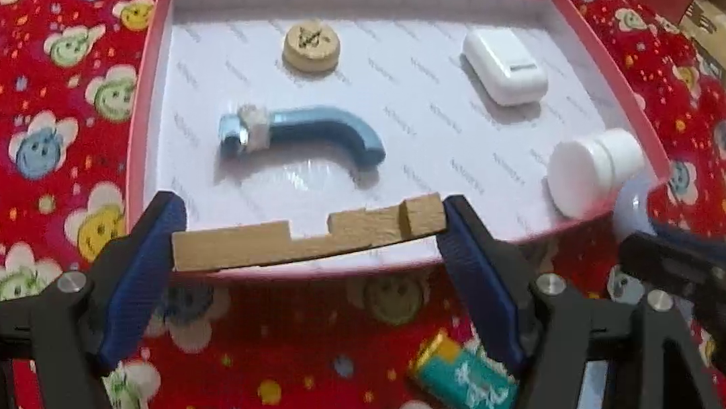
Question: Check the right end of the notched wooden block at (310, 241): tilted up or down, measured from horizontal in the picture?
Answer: Up

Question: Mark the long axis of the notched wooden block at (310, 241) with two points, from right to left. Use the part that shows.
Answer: (445, 213) and (172, 257)

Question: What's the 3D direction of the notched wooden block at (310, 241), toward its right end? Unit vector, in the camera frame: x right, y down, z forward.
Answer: (0.97, -0.18, 0.16)

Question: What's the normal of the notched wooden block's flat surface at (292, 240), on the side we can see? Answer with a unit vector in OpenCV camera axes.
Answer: (0.12, -0.27, -0.95)

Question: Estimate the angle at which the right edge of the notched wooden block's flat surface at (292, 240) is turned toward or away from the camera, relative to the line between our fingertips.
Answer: 1° toward the camera

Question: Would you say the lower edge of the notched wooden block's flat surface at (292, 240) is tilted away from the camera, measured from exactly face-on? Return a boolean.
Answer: False

